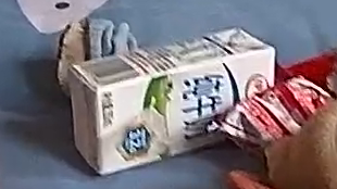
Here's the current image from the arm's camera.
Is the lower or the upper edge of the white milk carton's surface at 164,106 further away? The lower edge
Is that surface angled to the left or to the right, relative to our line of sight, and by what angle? To the right by 31 degrees
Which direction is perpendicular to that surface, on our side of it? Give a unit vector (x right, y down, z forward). [0.47, 0.39, -0.79]
